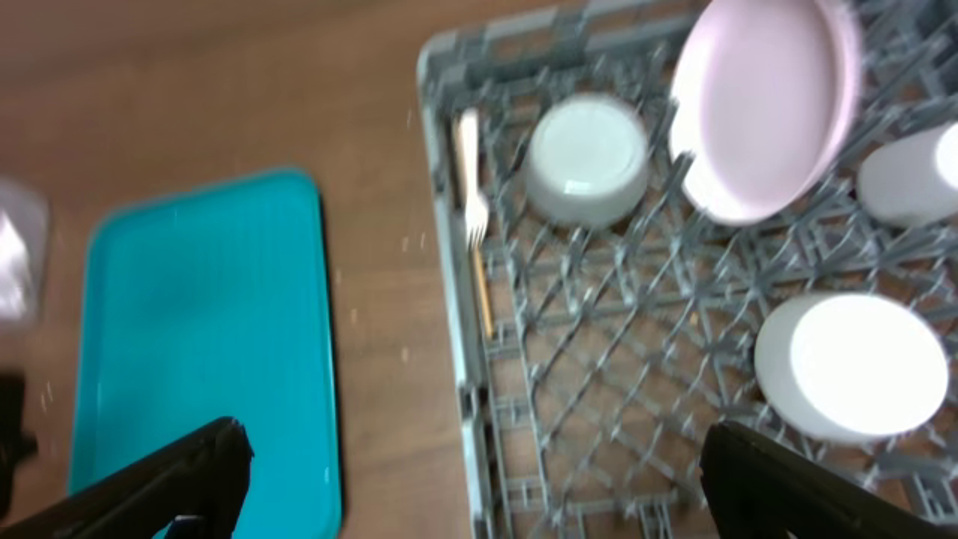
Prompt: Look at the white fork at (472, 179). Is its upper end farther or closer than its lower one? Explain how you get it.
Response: Ends: upper (465, 108); lower (478, 247)
Axis, lower to upper (right, down, forward): [-0.08, -0.94, 0.33]
Result: farther

